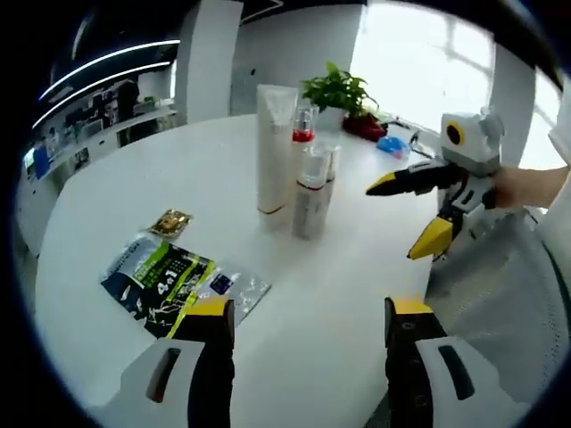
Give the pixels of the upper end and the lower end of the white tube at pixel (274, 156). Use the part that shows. (279, 85) and (272, 229)
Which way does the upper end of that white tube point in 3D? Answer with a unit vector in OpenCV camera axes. [0.05, -0.80, -0.60]
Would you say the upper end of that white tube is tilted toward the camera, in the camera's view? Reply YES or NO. YES
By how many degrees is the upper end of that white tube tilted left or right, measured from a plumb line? 1 deg left
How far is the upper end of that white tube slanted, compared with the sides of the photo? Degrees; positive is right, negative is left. 3
